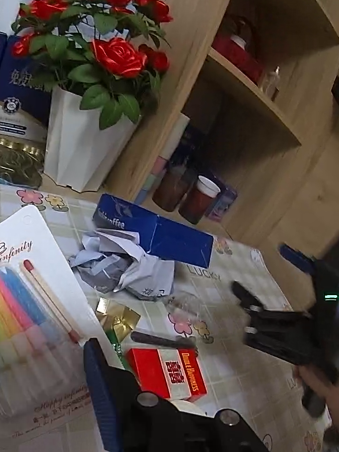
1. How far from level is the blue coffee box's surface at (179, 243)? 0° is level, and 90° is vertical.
54 deg.
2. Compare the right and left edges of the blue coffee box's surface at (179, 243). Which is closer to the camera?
Left.
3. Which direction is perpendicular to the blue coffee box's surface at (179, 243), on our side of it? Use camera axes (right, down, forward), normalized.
(0.69, 0.07, -0.72)
